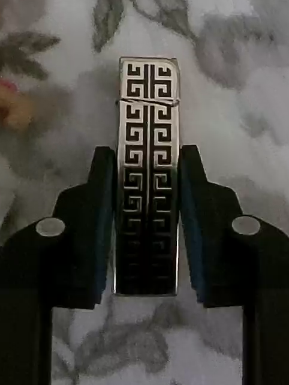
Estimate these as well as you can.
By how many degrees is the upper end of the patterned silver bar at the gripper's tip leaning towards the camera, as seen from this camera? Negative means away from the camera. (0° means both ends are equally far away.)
0

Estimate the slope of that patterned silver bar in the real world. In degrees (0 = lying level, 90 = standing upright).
1°

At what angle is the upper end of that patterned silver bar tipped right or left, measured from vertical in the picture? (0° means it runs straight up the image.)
right by 1°

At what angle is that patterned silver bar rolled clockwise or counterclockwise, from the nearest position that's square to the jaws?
clockwise by 1°

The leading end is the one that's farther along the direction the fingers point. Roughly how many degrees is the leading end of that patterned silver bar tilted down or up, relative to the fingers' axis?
up by 57°

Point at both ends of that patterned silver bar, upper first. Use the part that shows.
(149, 58) and (146, 295)

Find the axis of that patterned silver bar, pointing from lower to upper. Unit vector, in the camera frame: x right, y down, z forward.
x=0.02, y=-1.00, z=-0.05

